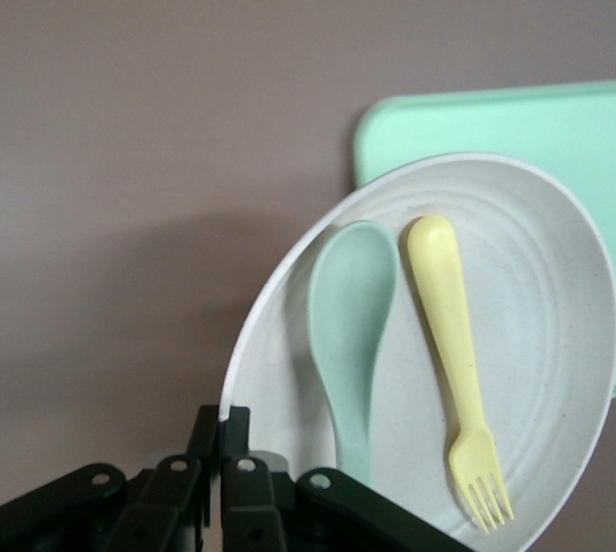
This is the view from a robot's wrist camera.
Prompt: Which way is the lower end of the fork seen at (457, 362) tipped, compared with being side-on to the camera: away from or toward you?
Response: away

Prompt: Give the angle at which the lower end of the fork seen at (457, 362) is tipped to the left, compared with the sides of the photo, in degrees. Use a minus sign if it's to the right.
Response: -12

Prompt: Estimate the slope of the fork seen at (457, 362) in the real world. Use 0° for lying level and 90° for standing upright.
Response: 3 degrees

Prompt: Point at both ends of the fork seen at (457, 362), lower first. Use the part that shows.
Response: (494, 533) and (425, 217)

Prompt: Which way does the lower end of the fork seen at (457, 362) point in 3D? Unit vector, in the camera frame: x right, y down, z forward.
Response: (0.28, 0.92, 0.29)

